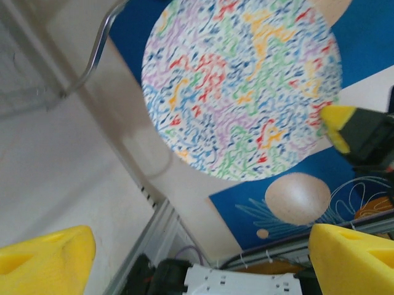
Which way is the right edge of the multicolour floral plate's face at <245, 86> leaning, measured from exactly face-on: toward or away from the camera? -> away from the camera
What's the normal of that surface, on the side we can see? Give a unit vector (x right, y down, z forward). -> (0.16, 0.11, -0.98)
